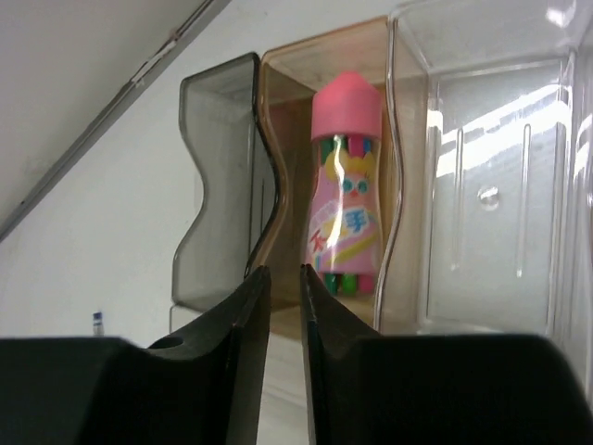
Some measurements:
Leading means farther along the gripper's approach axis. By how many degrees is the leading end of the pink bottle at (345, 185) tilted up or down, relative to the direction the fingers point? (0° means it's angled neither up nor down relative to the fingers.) 39 degrees up
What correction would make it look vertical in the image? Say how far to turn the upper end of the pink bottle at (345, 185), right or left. turn it 3 degrees left
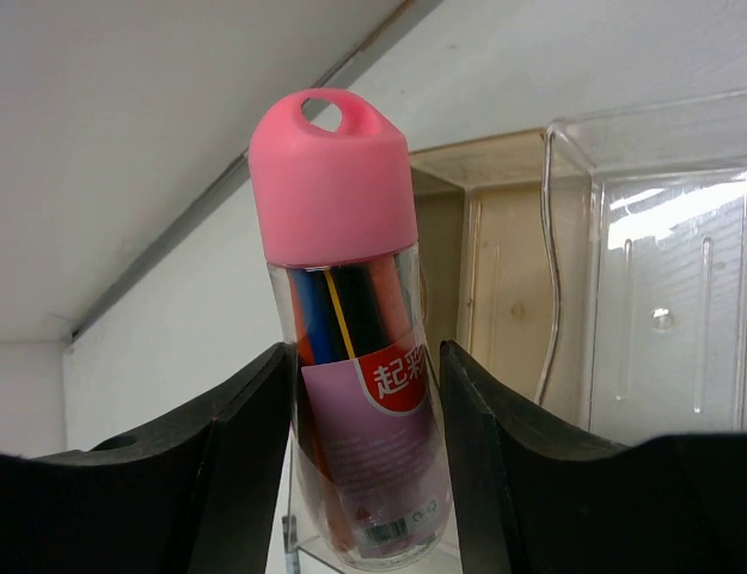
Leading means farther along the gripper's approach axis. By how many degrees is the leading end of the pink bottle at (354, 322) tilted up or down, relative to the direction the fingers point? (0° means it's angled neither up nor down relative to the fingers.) 53 degrees up
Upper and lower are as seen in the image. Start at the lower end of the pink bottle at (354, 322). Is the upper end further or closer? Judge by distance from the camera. closer
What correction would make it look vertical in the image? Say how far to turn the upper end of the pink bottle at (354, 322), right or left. turn it 7 degrees right
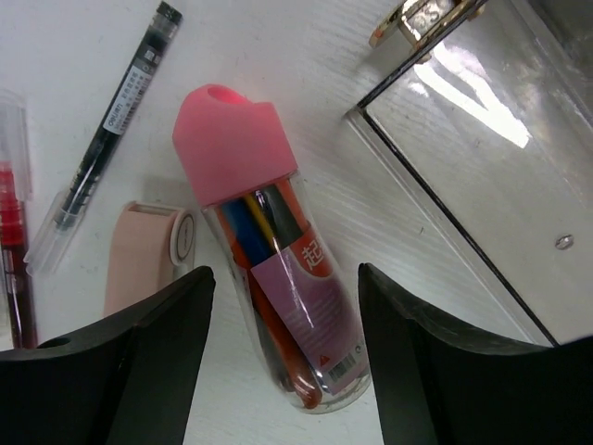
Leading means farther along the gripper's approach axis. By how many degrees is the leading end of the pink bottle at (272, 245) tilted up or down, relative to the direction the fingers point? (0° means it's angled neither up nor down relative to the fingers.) 48 degrees up
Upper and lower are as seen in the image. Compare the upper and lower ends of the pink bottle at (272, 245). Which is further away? the lower end
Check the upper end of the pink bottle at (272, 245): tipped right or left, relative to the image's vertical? left
